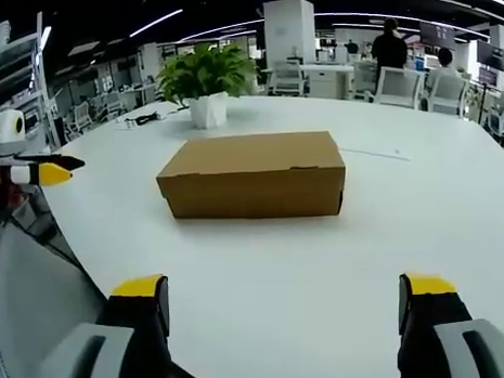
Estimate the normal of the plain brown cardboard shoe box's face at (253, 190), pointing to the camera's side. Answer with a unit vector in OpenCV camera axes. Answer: (-0.12, 0.60, -0.79)
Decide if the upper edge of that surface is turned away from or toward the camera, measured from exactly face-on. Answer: toward
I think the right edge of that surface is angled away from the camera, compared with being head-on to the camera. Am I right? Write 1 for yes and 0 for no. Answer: 0
